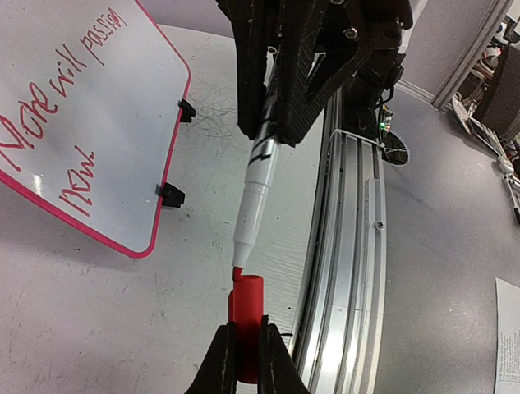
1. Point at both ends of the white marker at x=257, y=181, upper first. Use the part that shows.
x=274, y=93 and x=240, y=268
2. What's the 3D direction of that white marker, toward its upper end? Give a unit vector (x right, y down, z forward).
x=0.19, y=-0.98, z=0.08
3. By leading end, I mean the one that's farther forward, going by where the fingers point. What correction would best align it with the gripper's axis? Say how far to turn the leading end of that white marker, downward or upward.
turn it downward by 59 degrees
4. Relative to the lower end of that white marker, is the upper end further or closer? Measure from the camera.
further
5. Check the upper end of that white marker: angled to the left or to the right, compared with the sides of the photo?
to the right
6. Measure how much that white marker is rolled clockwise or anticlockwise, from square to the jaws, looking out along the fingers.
clockwise by 13 degrees
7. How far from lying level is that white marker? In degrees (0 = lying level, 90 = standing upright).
30 degrees
